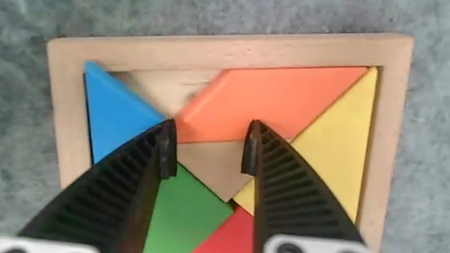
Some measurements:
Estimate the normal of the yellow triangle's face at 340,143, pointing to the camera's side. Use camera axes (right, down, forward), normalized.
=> (0.16, 0.41, -0.90)
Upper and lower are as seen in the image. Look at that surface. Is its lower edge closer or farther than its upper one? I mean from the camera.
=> farther
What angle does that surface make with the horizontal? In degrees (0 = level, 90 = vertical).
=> 1 degree
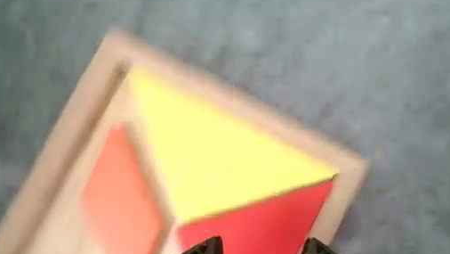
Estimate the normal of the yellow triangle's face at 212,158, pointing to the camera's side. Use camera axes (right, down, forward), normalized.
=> (-0.05, -0.19, -0.98)
